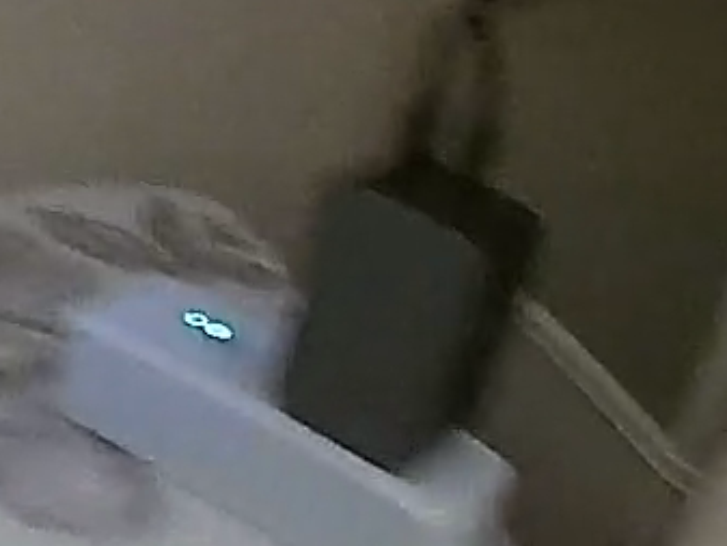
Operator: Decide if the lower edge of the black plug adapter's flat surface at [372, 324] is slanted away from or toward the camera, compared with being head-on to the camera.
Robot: away
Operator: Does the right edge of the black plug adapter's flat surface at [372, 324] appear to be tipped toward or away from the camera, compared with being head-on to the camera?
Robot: toward
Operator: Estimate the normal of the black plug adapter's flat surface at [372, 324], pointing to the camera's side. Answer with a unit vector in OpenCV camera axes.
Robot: (-0.43, 0.27, -0.86)
